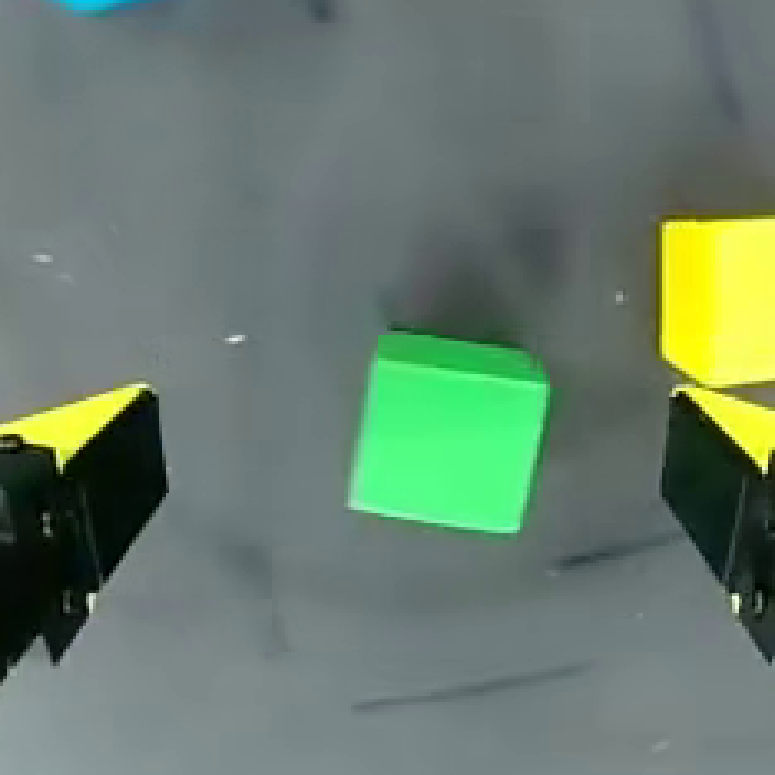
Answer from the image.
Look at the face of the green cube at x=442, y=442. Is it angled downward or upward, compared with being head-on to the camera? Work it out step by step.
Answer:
Normal (right, down, forward): [-0.11, 0.24, -0.97]
Result: Down
